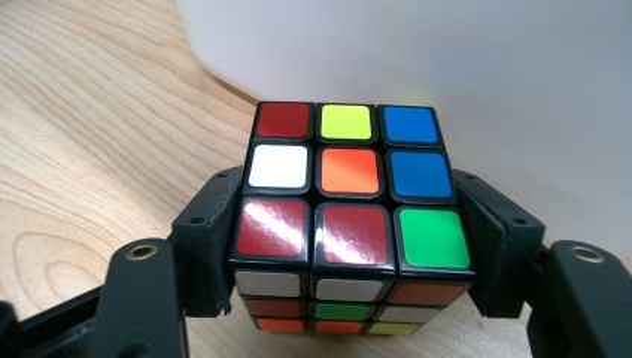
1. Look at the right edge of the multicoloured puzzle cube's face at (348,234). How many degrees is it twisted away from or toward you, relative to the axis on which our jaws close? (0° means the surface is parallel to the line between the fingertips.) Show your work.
Normal (right, down, forward): x=0.01, y=-0.57, z=-0.82
Line between the fingertips: x=1.00, y=0.01, z=0.01
Result: 0 deg
